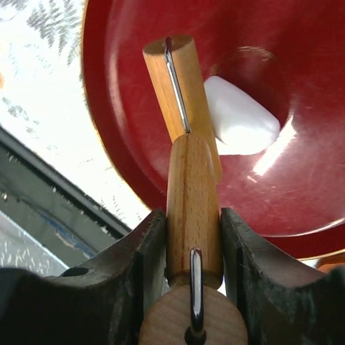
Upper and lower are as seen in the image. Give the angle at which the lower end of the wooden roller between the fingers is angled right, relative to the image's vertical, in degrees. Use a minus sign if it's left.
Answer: 1
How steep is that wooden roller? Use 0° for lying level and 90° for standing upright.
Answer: 59 degrees
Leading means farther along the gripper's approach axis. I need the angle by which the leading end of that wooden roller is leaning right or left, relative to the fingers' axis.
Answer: Left by 1 degree
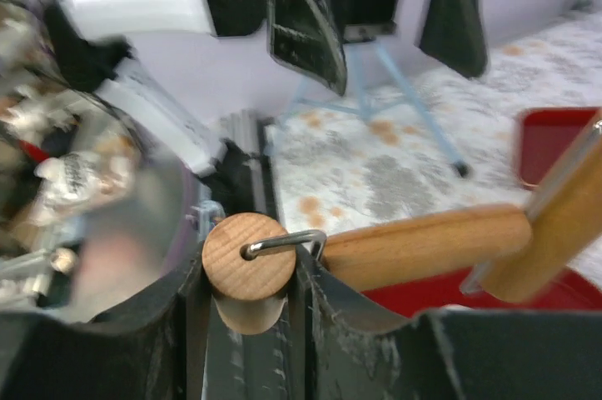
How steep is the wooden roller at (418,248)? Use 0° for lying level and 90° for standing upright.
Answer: 18 degrees
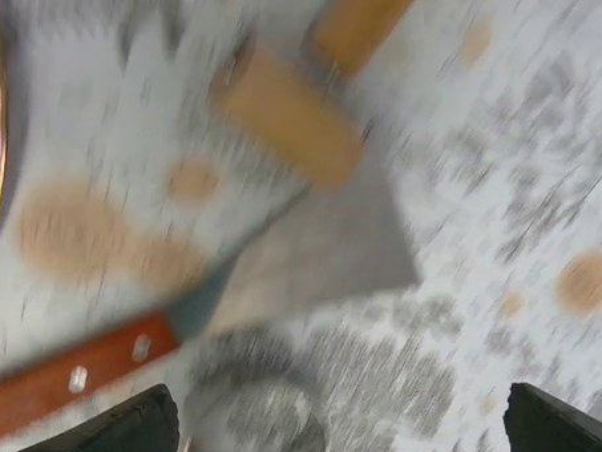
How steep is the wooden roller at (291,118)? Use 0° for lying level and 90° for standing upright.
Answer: 11 degrees
